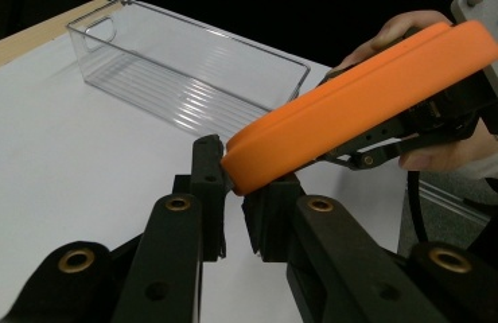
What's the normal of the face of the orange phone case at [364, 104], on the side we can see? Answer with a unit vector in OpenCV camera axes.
[0.00, -0.04, -1.00]
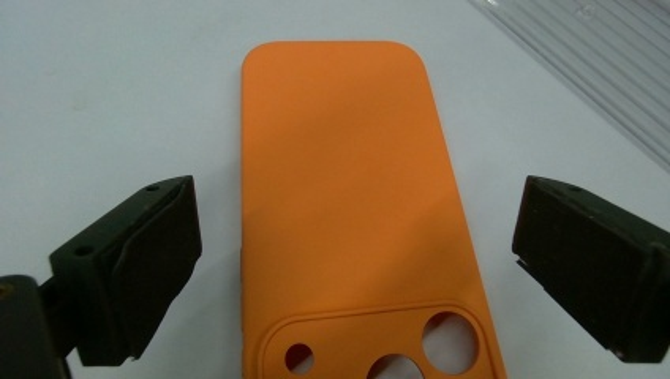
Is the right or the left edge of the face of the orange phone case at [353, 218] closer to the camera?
left
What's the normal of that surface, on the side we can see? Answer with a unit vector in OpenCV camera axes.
[0.10, -0.41, -0.91]
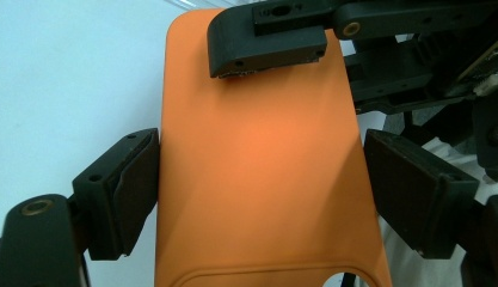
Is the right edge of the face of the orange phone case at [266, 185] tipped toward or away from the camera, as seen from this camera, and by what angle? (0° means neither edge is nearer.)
away by 6 deg
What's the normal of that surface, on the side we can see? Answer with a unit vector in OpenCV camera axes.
[0.04, -0.32, -0.95]
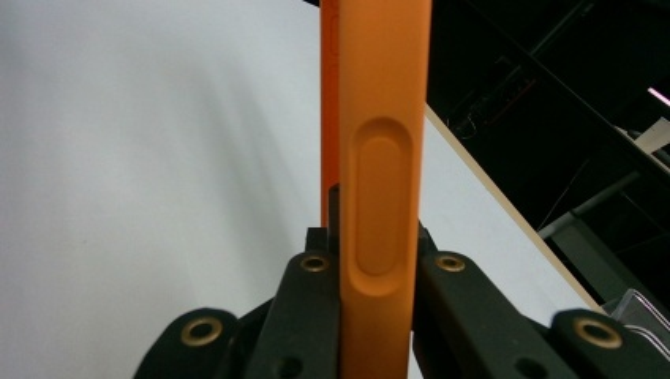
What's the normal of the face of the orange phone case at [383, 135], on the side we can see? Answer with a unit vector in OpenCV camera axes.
[-0.07, 0.31, -0.95]
